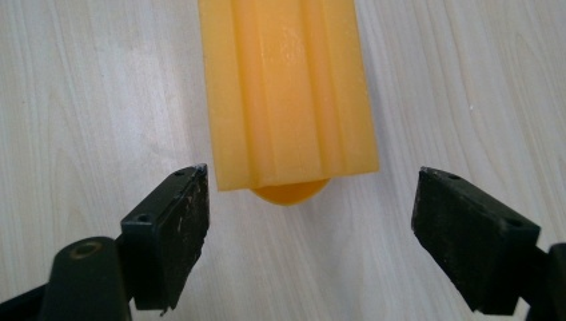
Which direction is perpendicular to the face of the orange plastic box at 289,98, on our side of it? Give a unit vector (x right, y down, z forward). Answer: [0.05, -0.09, -0.99]
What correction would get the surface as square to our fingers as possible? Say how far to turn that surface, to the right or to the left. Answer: turn it 3 deg left
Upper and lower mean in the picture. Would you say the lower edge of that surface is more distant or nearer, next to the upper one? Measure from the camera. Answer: nearer
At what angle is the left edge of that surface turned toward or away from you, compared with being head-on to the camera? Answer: 4 deg toward
